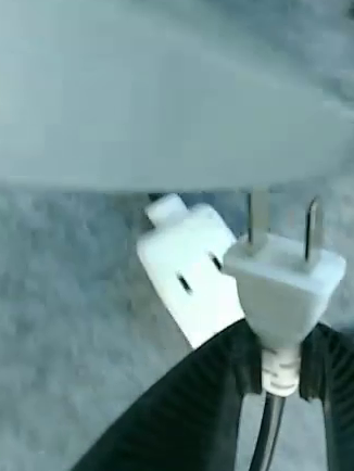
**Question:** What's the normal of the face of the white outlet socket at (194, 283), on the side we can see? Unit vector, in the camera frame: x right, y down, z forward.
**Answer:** [-0.14, 0.00, -0.99]

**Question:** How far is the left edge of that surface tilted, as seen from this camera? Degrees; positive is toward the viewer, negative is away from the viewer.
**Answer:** -6

